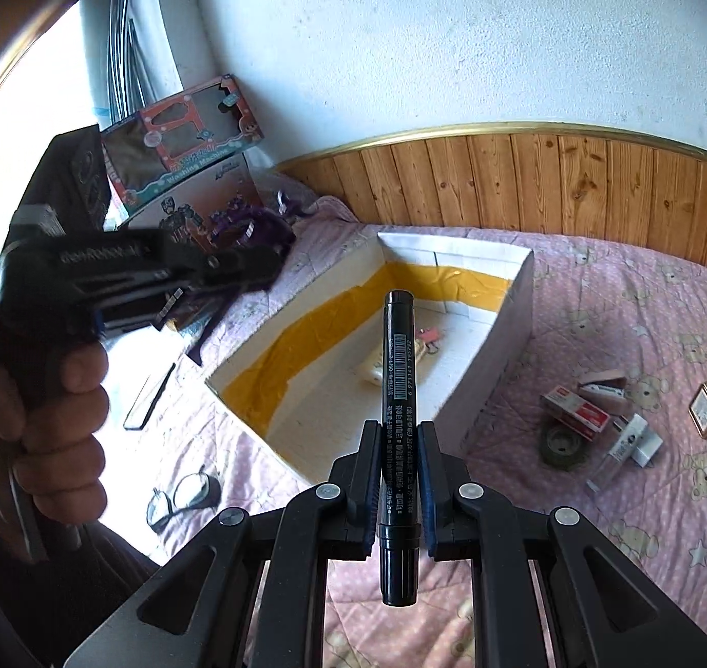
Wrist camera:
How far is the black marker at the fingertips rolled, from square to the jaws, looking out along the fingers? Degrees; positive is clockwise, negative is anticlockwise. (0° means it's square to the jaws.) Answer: 0
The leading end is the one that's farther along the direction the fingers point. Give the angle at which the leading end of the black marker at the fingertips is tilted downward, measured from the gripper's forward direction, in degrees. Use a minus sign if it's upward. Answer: -48
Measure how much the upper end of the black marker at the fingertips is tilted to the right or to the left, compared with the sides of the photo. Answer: 0°
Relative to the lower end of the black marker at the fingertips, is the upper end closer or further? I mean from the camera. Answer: Further
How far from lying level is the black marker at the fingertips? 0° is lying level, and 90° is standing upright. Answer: 19°
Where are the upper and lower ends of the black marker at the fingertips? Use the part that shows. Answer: [398, 290] and [400, 606]
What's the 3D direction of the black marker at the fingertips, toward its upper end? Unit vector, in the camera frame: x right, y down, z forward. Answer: (0.06, -0.87, 0.49)
